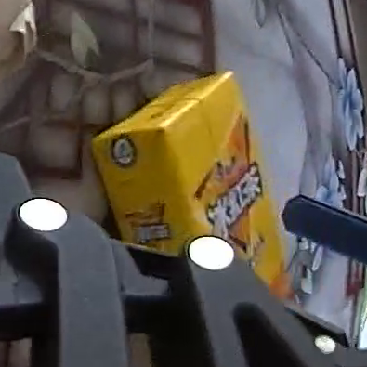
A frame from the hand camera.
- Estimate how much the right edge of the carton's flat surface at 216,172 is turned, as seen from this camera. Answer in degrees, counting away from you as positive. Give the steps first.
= Normal (right, down, forward): [0.79, -0.07, -0.61]
Result: 55
